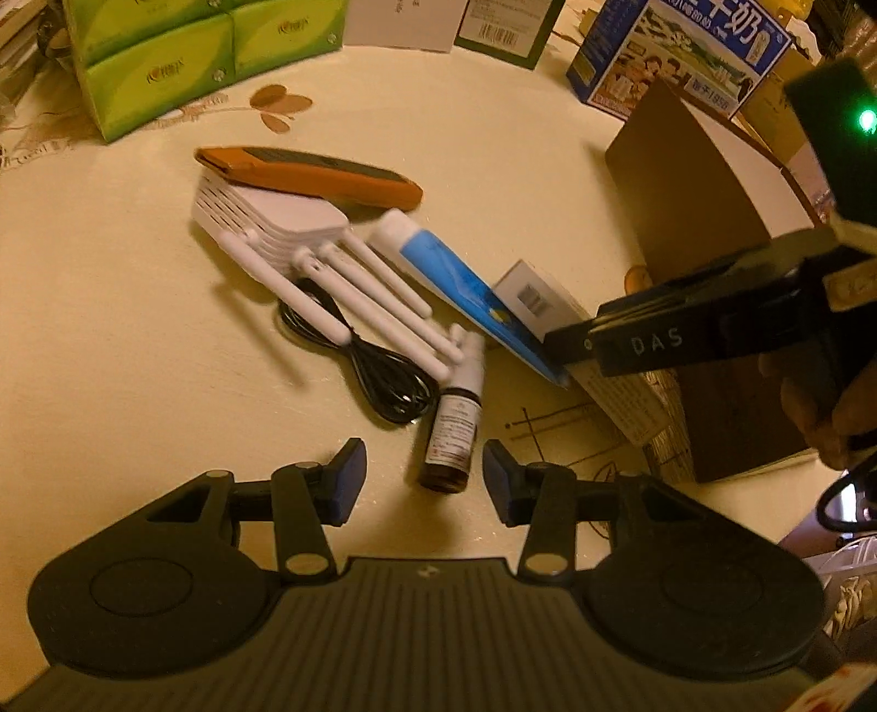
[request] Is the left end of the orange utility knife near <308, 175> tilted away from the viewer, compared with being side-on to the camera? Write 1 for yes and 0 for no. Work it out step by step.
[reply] Ends: left <193, 160>; right <422, 198>
Axis, right to left (right, down, forward): [-0.72, 0.07, -0.69]
Result: 0
